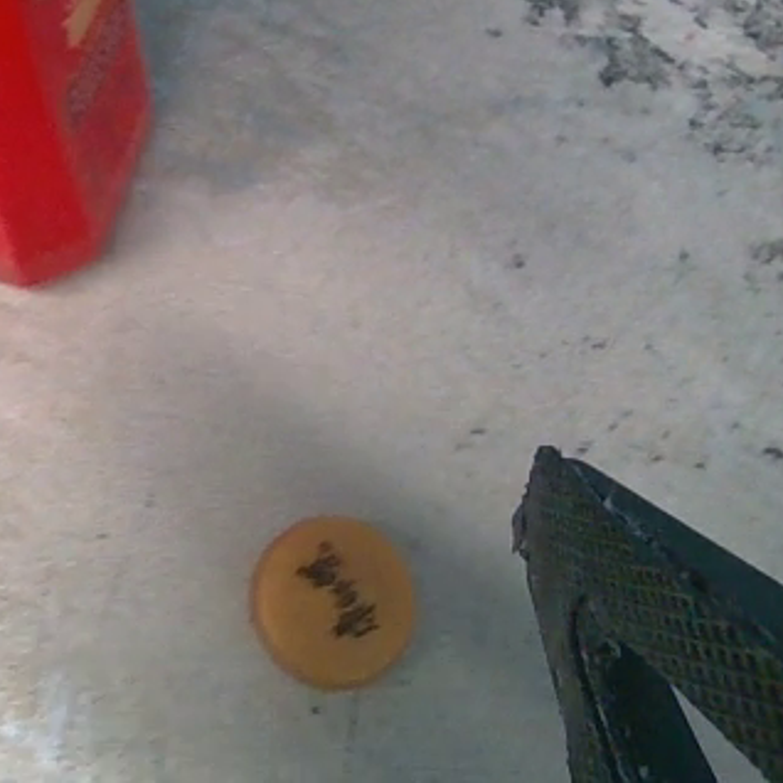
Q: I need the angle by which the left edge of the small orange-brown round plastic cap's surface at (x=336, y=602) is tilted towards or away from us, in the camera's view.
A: Towards by 7°.
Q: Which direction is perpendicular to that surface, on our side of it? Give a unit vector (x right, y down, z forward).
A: [0.17, -0.31, -0.93]
